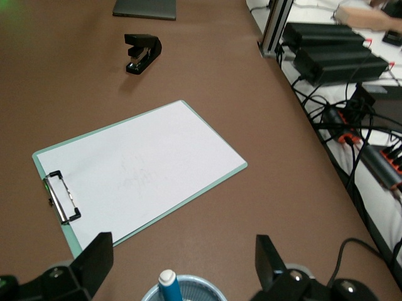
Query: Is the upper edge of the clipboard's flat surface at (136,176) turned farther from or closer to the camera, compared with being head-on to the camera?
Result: farther from the camera
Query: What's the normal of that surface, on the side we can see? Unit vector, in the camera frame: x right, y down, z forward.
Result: (0.12, -0.66, -0.74)
